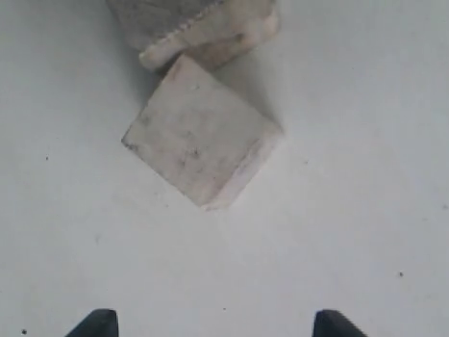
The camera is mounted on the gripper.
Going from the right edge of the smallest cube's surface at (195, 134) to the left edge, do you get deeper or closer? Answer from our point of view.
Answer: deeper
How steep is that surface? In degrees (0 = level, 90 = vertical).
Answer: 2 deg
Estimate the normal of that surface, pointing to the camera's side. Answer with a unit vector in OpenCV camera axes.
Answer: (-0.19, -0.06, -0.98)
